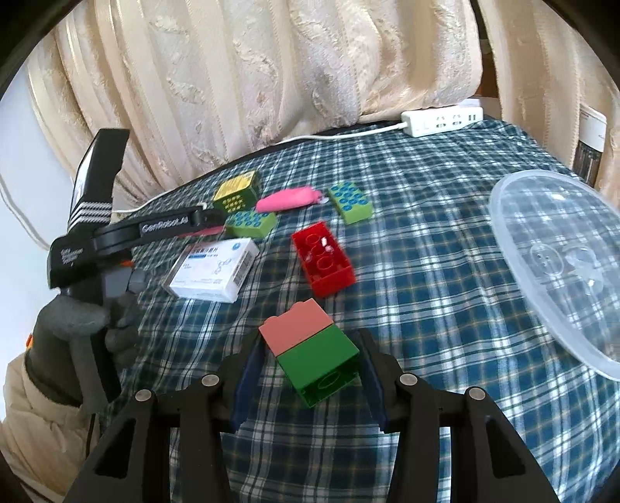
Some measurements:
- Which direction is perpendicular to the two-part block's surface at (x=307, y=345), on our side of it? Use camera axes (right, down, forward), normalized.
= (-0.15, -0.77, -0.63)
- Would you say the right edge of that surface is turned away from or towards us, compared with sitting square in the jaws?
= towards
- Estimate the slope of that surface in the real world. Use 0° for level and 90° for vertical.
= 9°
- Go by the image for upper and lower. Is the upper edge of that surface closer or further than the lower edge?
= further
